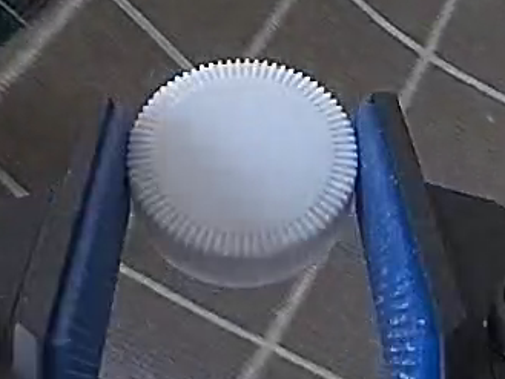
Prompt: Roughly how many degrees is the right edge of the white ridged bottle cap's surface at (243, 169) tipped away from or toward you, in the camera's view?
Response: 4° toward

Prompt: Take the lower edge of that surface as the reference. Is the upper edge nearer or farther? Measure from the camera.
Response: farther

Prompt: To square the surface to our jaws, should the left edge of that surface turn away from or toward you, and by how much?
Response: turn it 4° toward me

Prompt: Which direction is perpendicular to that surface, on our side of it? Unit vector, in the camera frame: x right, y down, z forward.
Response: x=-0.05, y=-0.52, z=-0.85

